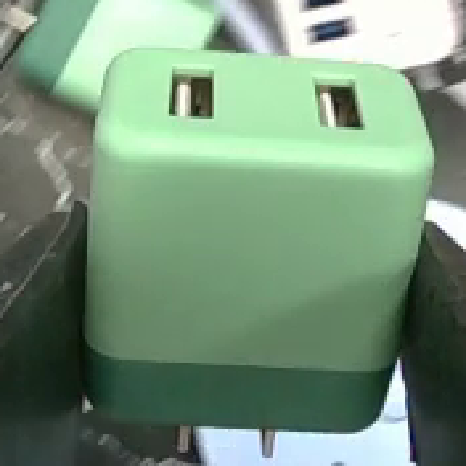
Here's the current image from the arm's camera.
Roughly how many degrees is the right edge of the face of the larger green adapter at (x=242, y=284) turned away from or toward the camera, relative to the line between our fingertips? 3 degrees away from the camera.
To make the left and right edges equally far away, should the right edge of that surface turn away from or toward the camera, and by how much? Turn it 3 degrees toward the camera.
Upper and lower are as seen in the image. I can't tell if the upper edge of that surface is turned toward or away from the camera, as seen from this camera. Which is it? Toward the camera.
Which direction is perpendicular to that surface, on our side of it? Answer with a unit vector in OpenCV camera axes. [0.03, 0.59, -0.81]
